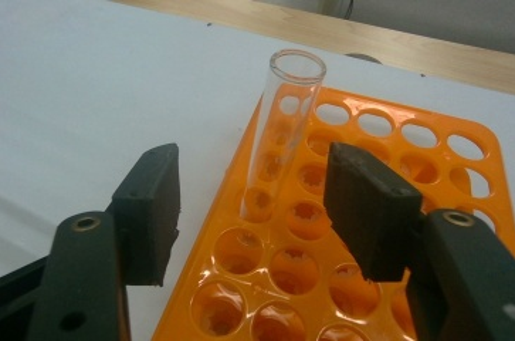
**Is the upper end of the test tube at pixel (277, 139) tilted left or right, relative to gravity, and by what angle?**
right by 4 deg

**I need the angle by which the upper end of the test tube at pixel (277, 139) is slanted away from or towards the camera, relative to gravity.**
away from the camera by 1 deg

